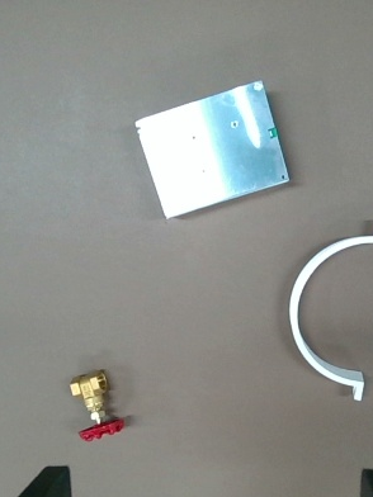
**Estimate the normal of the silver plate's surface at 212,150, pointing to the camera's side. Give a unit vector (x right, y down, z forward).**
(-0.15, 0.10, -0.98)

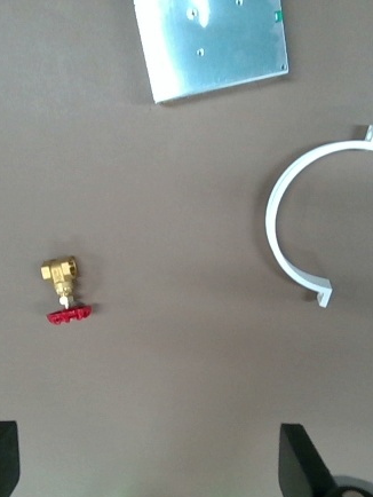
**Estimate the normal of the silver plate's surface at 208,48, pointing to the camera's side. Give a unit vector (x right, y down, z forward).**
(-0.02, 0.26, -0.96)

